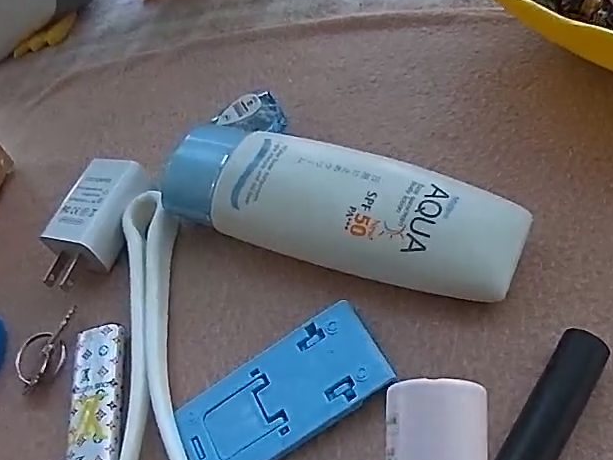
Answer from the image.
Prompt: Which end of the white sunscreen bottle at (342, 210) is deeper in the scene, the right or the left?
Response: the left end

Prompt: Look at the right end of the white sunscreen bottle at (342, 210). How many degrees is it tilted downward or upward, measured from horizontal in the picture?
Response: downward by 14 degrees

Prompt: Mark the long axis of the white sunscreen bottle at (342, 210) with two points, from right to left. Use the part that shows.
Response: (520, 260) and (163, 168)

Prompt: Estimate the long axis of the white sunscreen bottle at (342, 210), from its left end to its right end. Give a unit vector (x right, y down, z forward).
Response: [0.87, 0.24, -0.42]

